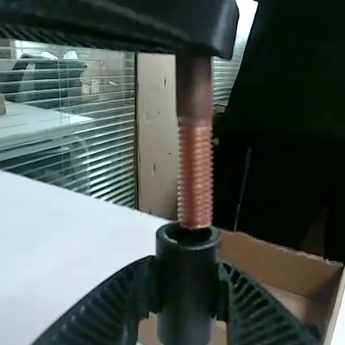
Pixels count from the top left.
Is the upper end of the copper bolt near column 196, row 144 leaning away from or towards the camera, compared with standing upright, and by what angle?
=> Away by 6°
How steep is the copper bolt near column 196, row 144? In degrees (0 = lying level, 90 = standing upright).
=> 83°
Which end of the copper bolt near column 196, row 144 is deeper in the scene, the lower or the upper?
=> Lower
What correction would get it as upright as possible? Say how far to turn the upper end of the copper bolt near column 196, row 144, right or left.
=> Turn it right by 4°
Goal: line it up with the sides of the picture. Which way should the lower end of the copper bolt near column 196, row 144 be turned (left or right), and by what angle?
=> Turn it right by 1°
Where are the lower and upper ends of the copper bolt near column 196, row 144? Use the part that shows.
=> column 195, row 227 and column 197, row 54
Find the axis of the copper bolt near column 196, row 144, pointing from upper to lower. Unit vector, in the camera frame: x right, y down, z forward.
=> x=0.00, y=0.98, z=0.22
